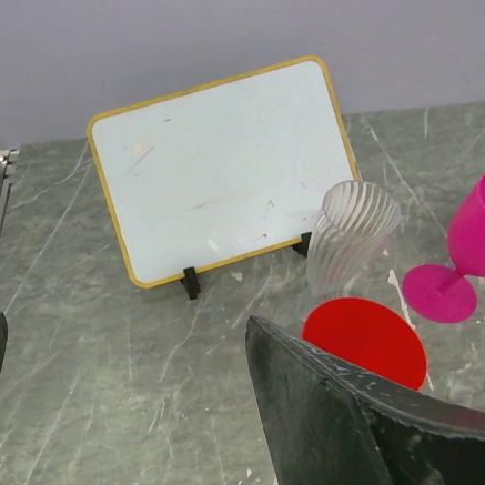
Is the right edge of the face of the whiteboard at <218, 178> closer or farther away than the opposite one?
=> Farther away
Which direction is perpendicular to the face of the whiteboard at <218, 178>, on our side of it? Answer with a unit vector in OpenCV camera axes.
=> (0.29, -0.05, -0.96)
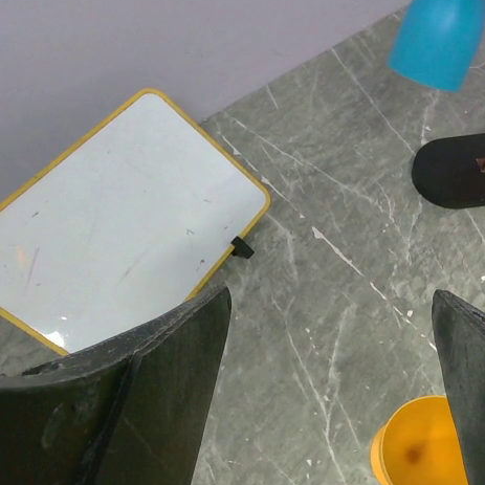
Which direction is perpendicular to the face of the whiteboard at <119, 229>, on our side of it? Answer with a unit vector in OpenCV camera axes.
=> (0.28, -0.15, -0.95)
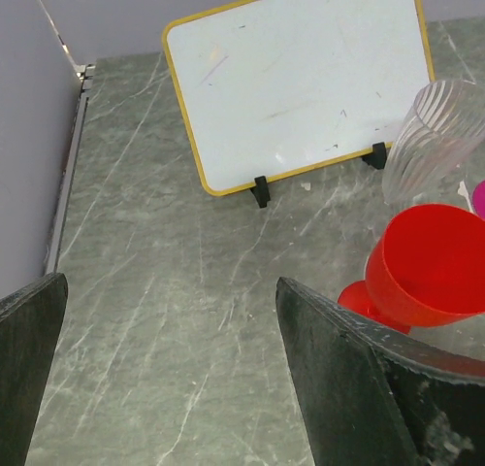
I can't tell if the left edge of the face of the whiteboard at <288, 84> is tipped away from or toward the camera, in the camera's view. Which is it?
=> Toward
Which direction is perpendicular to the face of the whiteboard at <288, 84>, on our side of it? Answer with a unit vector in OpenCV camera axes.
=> (0.17, 0.13, -0.98)
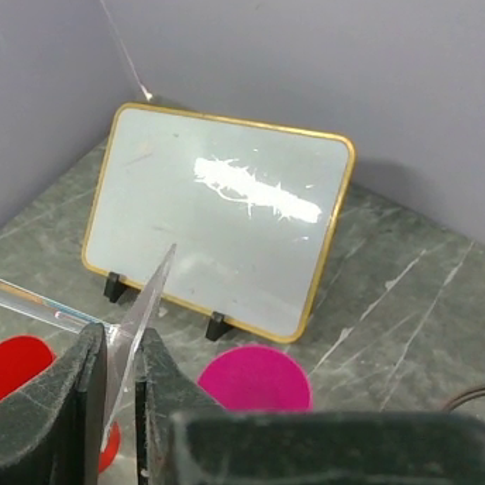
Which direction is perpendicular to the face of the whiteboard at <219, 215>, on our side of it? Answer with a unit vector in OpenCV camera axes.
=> (-0.41, -0.07, -0.91)
